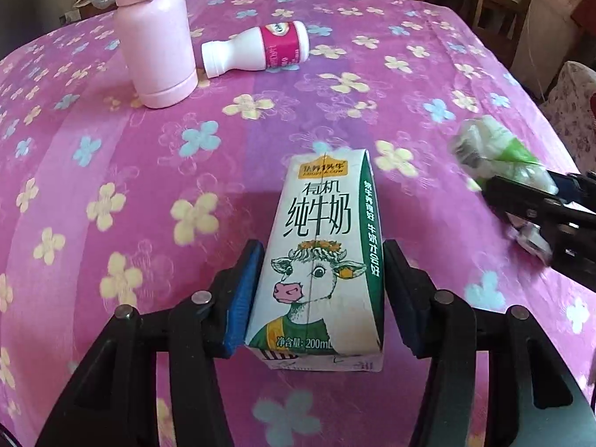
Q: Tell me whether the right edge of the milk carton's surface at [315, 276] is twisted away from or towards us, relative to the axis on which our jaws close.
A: Towards.
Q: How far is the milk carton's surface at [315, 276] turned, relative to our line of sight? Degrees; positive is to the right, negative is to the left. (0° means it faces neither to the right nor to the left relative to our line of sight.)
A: -13
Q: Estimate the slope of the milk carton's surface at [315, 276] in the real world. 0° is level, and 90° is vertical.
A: 24°.
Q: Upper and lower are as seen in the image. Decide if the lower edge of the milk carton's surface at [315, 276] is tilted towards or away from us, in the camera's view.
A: Towards.
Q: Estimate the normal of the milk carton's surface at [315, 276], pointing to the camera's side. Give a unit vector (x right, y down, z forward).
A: [-0.24, -0.68, -0.69]
